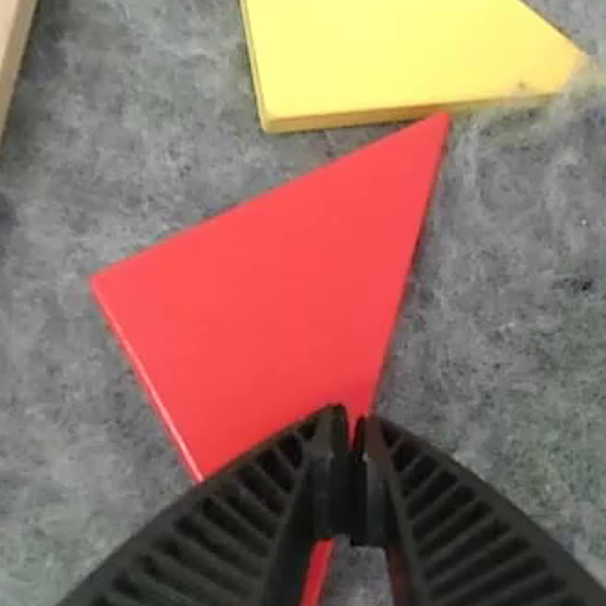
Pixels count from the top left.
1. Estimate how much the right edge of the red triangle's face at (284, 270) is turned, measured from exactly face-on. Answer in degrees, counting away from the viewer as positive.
6
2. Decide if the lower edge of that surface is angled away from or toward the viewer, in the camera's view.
Toward.
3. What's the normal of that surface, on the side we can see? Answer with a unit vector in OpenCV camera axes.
[0.11, -0.25, -0.96]
